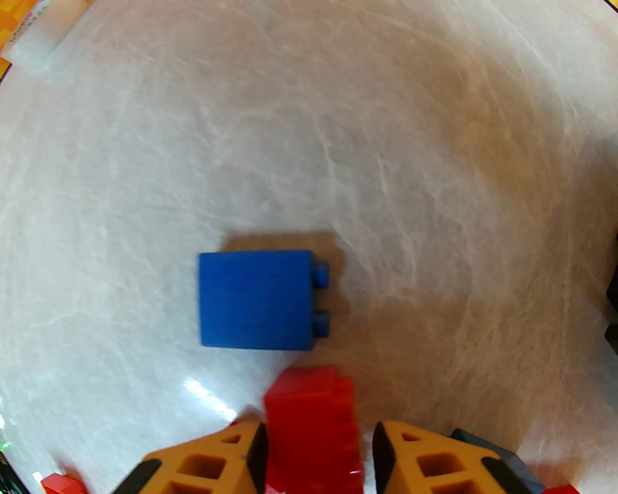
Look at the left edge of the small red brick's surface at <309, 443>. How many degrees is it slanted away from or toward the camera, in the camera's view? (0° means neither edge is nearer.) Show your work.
Normal (right, down, forward): (-0.07, -0.07, -0.99)
Result: 5 deg away from the camera
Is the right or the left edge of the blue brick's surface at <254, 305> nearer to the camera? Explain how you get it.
Normal (right, down, forward): (-0.14, -0.12, -0.98)
Result: the right edge
